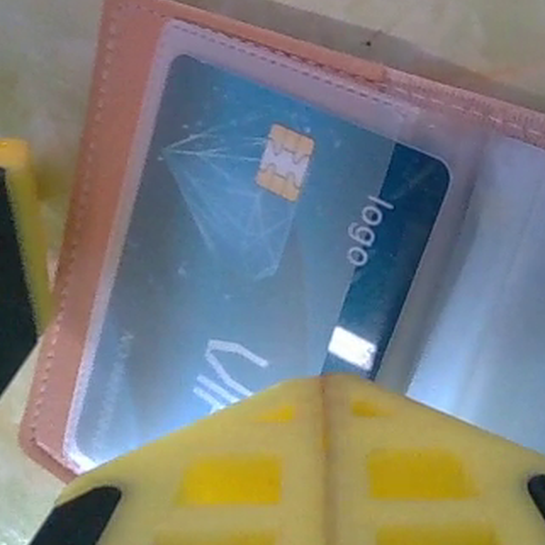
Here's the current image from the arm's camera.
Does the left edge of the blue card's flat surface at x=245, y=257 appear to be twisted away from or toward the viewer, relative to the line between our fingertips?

Away.

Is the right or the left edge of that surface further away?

Left.

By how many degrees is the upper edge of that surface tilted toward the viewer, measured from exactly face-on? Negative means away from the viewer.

13

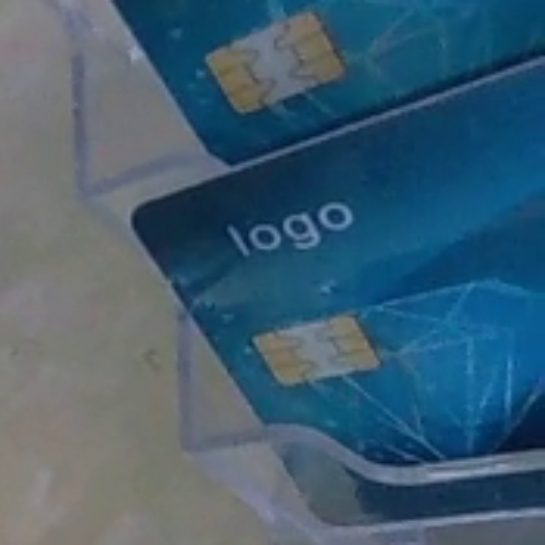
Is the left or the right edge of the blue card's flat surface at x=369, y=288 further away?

Left.

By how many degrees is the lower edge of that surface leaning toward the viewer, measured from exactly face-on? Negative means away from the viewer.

-41

